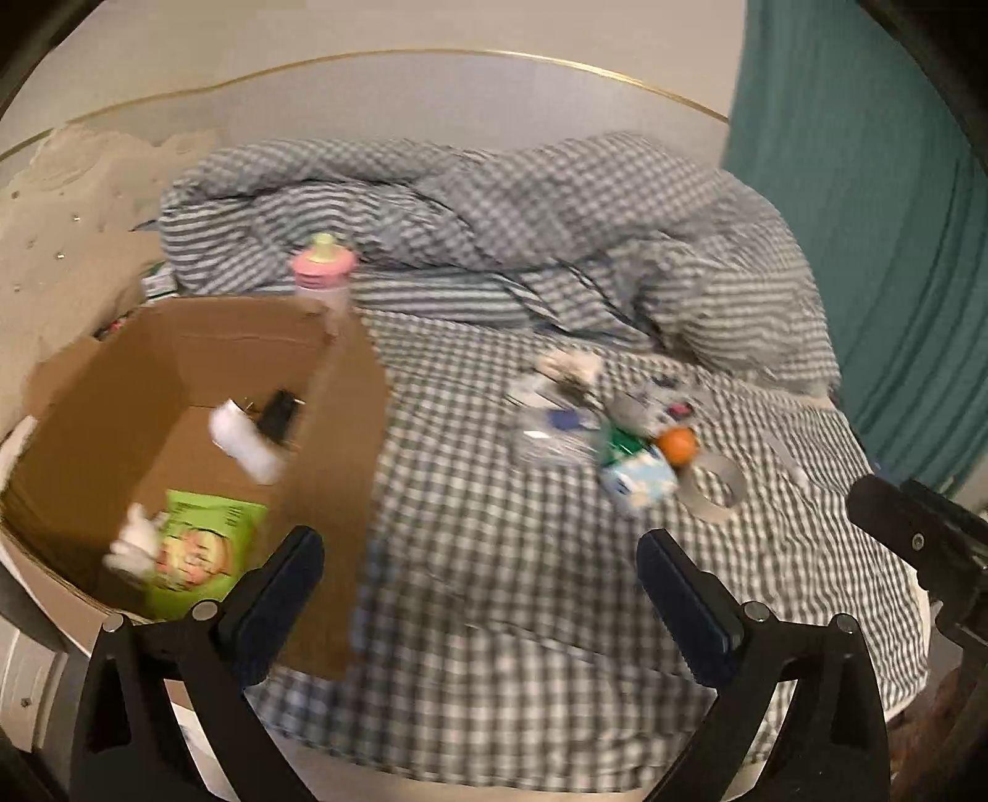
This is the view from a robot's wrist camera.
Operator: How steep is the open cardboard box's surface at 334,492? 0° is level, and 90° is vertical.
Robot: 75 deg
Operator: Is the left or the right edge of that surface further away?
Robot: Right
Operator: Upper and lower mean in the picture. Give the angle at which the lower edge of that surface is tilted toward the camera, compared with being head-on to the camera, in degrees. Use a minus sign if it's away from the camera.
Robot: 6
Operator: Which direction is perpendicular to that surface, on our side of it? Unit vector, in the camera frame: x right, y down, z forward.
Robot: x=0.99, y=-0.11, z=-0.06
